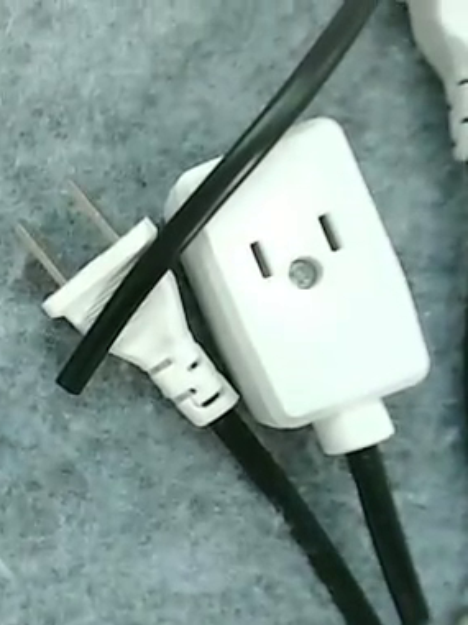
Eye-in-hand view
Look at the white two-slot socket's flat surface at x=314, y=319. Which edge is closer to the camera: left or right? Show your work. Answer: Normal (right, down, forward): [0.26, -0.09, -0.96]
Result: the left edge
